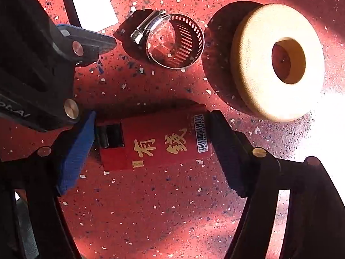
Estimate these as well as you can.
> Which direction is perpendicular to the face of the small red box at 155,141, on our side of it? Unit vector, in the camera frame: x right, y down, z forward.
[0.10, 0.19, -0.98]
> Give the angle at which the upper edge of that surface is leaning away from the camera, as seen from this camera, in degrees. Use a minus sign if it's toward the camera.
-14
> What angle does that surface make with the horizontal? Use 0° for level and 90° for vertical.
1 degree.
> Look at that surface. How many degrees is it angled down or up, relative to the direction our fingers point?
24 degrees up.
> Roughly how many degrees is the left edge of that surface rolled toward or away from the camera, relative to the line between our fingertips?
0 degrees.
